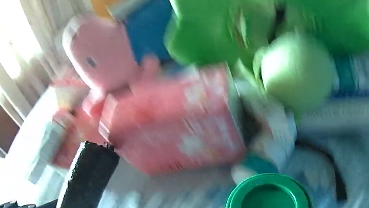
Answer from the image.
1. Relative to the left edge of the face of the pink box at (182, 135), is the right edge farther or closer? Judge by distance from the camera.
closer
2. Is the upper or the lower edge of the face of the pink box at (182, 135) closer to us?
the upper edge
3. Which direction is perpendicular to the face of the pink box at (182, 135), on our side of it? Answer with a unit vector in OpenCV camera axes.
[-0.19, 0.59, -0.79]
